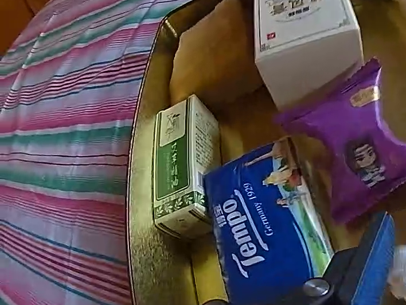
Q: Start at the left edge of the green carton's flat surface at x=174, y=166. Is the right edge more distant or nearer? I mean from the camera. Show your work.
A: Normal (right, down, forward): x=-0.56, y=-0.44, z=-0.70
Result: Nearer
